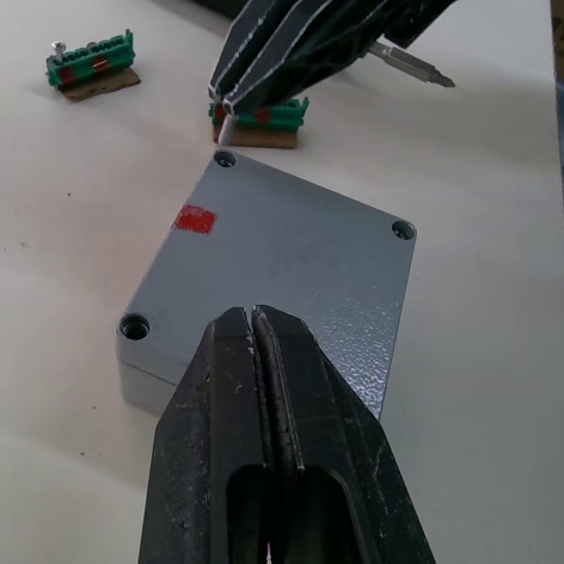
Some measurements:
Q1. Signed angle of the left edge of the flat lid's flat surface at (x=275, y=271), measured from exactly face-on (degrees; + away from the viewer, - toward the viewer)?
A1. -16

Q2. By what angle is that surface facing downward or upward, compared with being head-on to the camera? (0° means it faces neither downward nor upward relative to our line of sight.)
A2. up by 32 deg

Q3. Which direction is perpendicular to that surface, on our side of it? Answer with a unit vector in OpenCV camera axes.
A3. x=0.25, y=-0.49, z=-0.83

